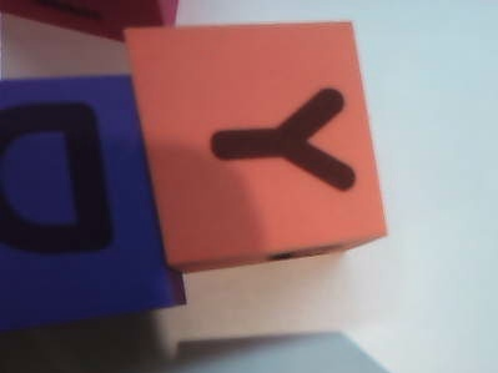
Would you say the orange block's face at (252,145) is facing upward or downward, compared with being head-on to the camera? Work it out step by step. Normal (right, down, forward): x=0.05, y=-0.18, z=-0.98
Result: Up
